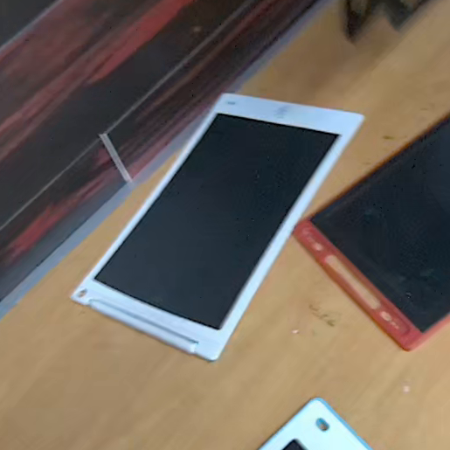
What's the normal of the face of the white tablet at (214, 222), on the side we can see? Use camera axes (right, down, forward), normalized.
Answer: [-0.31, -0.66, -0.68]
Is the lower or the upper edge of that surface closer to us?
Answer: Lower.
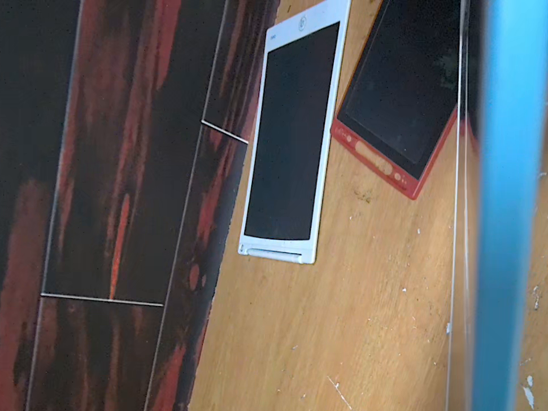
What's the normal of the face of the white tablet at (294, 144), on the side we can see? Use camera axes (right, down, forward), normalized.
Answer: [-0.85, -0.24, -0.46]
